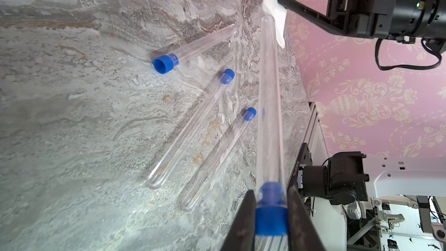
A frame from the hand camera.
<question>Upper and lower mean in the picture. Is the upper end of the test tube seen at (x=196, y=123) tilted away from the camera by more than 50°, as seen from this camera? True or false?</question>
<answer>false</answer>
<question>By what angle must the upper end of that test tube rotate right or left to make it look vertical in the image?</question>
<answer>turn it 35° left</answer>
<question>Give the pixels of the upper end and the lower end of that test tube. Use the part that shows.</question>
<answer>(x=232, y=70) and (x=150, y=188)</answer>
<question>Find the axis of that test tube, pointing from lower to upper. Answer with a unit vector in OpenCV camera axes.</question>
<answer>[0.42, -0.73, 0.54]</answer>
